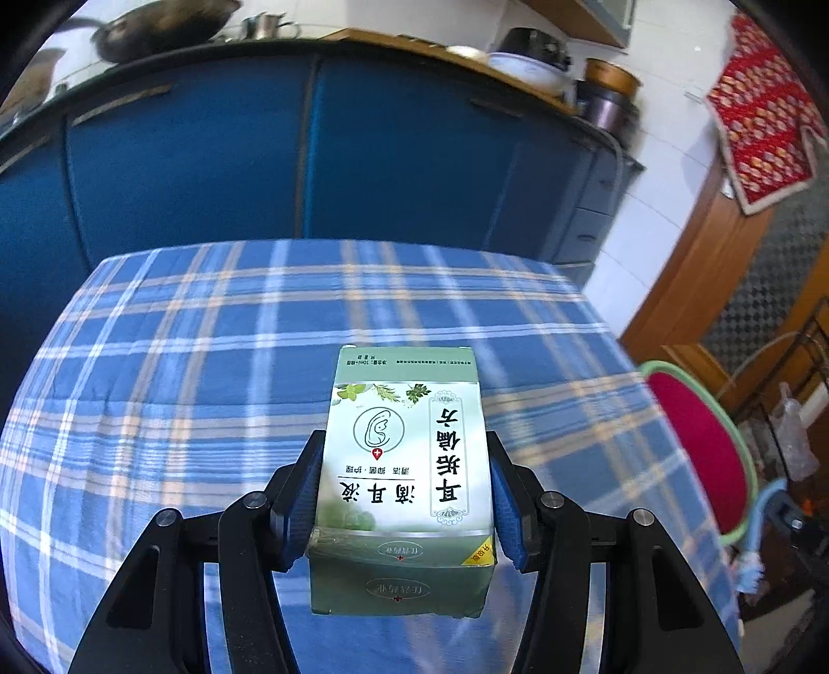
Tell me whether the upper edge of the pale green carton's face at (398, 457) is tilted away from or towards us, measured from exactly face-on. Away.
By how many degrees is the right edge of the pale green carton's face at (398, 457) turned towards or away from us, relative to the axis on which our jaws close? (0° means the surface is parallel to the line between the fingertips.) Towards by 2°.
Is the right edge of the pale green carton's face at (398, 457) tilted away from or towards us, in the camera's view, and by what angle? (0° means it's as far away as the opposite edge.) Towards by 2°.
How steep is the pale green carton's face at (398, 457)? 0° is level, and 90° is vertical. 11°.
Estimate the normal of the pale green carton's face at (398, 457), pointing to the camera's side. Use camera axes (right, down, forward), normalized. (0.00, -0.70, -0.72)
